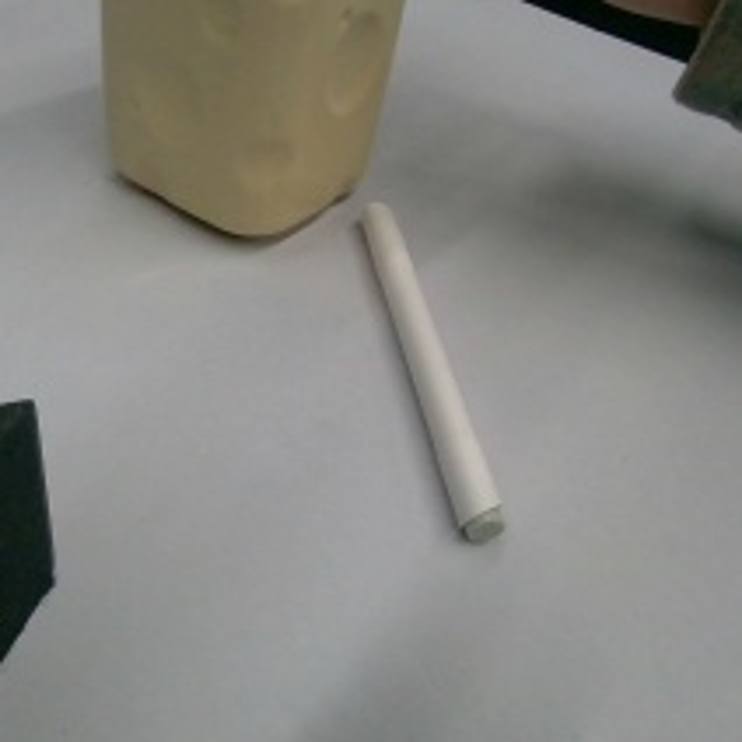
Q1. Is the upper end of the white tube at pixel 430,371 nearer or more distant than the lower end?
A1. more distant

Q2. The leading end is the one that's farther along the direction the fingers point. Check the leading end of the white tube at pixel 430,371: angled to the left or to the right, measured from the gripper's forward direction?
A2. left

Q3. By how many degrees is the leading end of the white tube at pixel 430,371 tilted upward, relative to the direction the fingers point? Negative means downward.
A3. 28

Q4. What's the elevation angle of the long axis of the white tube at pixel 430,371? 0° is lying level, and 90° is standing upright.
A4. 0°

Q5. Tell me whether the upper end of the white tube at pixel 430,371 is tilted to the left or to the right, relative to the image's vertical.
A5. left

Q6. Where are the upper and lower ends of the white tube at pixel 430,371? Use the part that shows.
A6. 373,204 and 487,539

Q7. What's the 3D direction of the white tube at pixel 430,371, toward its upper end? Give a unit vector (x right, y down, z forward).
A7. [-0.18, -0.70, 0.69]

